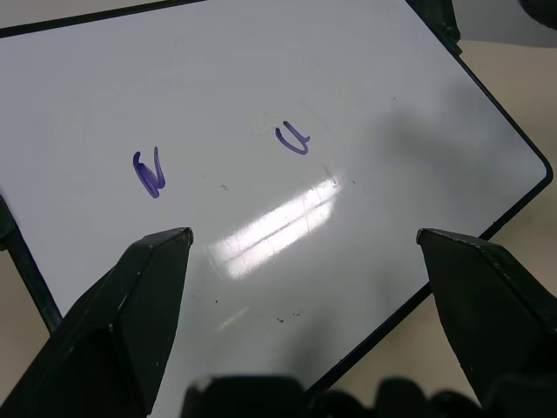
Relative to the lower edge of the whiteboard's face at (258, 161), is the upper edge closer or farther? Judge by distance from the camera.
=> Farther.
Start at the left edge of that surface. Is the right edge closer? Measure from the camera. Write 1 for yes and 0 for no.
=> 0
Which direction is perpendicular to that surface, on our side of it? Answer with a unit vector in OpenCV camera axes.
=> (0.28, -0.39, -0.88)
